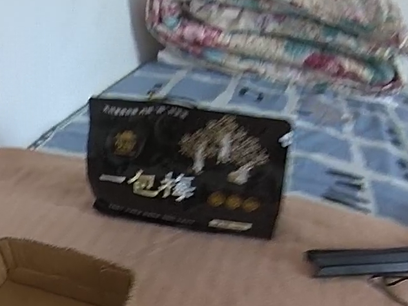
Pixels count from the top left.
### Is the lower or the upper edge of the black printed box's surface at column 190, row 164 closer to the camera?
Upper.

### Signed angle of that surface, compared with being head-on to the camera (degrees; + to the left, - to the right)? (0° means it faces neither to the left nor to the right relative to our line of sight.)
8

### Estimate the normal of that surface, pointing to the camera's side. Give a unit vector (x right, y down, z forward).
x=-0.10, y=0.22, z=-0.97

